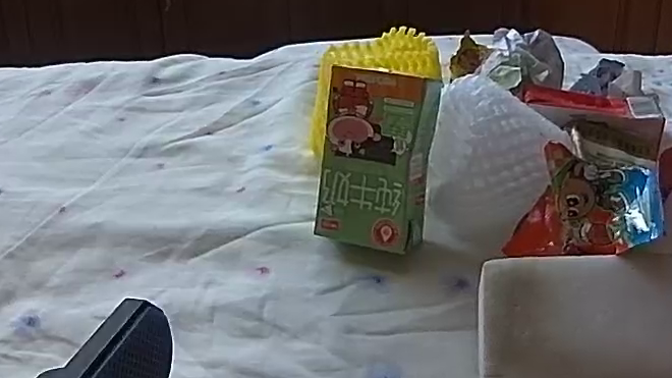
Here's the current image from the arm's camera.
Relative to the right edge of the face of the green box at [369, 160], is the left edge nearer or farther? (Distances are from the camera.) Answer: farther
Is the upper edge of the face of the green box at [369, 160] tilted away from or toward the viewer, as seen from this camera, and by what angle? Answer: 8° toward
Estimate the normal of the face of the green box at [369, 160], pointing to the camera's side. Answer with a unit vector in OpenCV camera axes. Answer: [-0.33, 0.17, -0.93]
